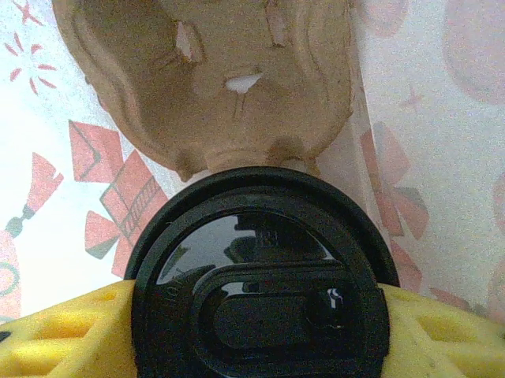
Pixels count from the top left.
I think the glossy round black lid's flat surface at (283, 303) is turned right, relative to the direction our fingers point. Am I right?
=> No.
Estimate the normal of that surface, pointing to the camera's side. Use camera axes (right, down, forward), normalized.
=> [-0.14, -0.16, -0.98]
